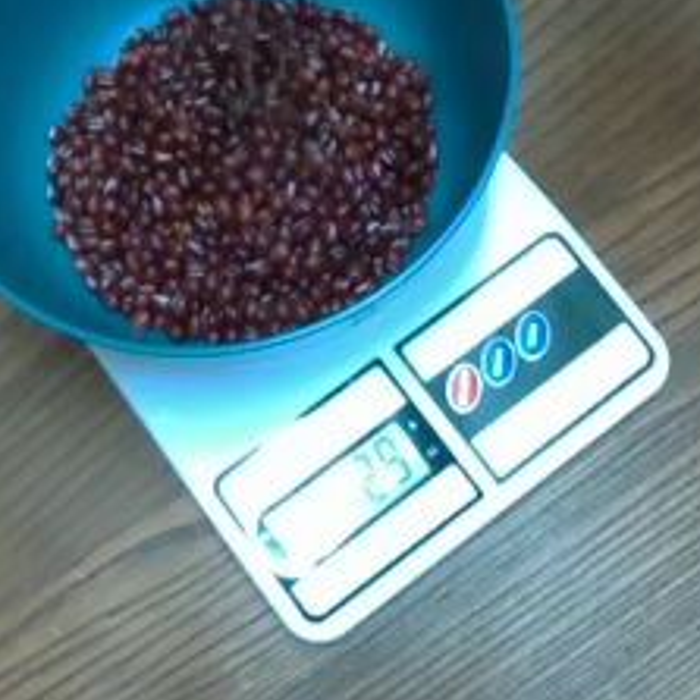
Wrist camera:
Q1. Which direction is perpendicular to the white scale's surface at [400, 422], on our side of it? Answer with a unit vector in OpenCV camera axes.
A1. x=-0.01, y=-0.19, z=-0.98

